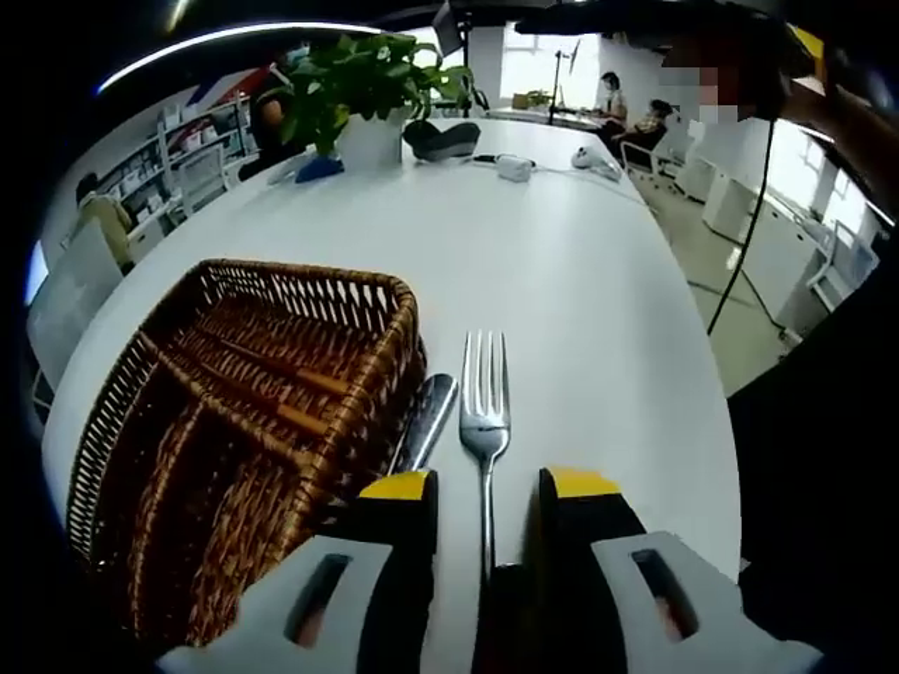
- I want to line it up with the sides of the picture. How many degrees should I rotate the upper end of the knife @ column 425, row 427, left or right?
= turn it 23 deg left
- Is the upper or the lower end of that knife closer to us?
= the lower end
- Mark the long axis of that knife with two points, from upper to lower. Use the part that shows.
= column 448, row 373 and column 402, row 480
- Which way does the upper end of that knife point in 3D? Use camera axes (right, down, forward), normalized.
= (0.34, -0.71, 0.61)
